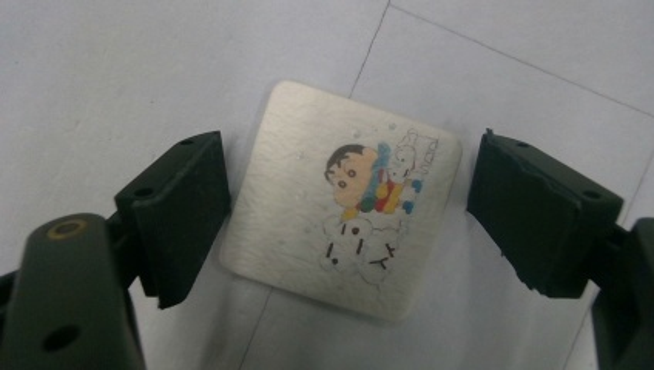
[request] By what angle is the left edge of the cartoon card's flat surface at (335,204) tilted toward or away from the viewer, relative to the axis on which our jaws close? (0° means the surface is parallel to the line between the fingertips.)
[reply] 1° toward the viewer
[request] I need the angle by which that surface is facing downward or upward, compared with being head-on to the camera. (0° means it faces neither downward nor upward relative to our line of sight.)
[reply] 6° downward
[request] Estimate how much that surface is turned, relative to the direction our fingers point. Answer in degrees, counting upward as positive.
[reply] 15
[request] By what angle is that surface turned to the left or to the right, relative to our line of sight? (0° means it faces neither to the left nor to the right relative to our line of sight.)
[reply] 2° to the right
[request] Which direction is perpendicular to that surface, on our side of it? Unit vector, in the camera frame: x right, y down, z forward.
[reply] x=0.02, y=0.04, z=-1.00
